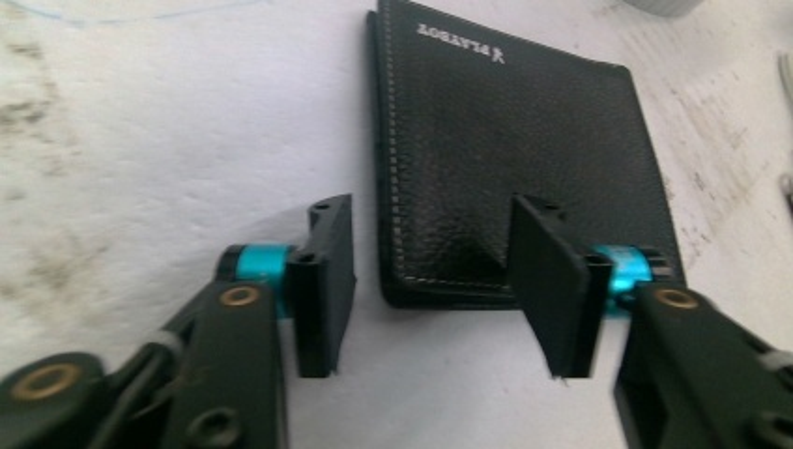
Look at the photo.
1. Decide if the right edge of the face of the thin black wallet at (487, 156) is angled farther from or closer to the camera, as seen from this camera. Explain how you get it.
Normal (right, down, forward): [0.38, -0.30, -0.88]
Result: farther from the camera
